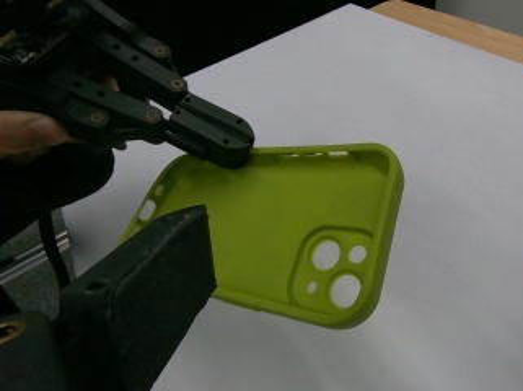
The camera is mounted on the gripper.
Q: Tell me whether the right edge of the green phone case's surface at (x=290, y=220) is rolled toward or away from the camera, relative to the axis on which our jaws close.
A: Toward
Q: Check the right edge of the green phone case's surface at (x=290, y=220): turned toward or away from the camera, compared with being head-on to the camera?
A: Toward
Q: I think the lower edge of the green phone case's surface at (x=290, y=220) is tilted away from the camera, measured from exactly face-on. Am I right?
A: No
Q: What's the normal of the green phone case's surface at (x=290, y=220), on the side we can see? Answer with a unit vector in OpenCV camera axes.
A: (-0.58, -0.48, -0.65)
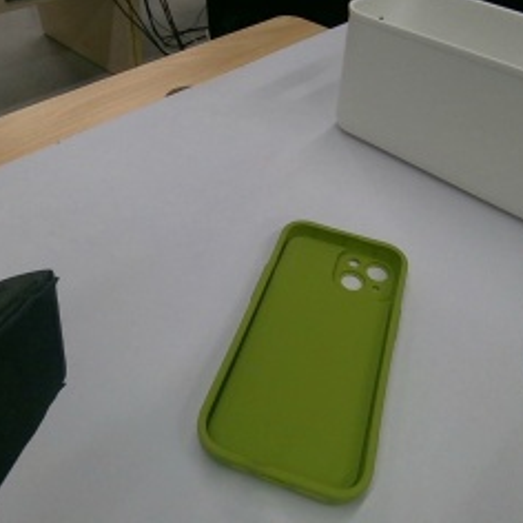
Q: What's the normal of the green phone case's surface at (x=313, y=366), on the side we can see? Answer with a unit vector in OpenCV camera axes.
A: (0.09, -0.68, -0.73)
